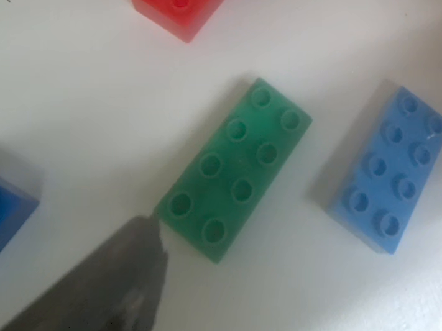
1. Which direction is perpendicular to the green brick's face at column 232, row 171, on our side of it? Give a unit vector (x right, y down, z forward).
(0.02, -0.14, -0.99)
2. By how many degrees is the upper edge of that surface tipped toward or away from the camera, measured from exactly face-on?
8° away.
